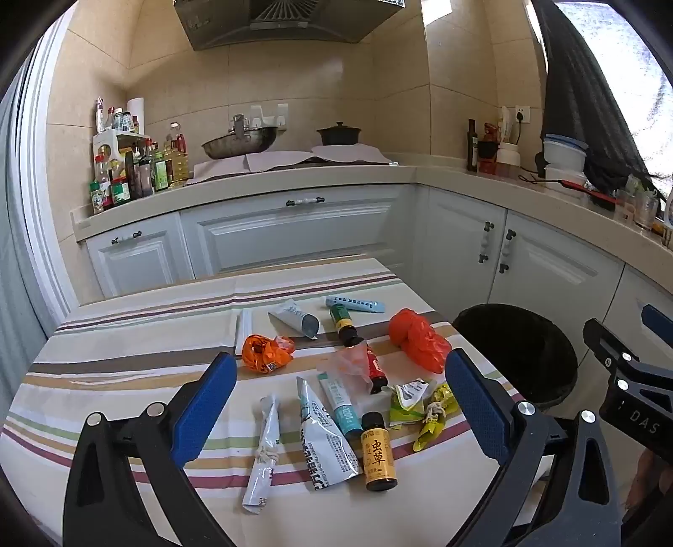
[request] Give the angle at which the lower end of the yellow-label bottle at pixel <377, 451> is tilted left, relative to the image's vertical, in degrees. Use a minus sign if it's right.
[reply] -8
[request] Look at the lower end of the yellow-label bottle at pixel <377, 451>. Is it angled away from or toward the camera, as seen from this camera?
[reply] Toward
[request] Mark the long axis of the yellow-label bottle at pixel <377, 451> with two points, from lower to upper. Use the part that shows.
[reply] <382, 490> and <371, 411>
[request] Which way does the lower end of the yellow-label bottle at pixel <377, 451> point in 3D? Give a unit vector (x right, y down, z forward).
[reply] x=0.01, y=0.37, z=-0.93
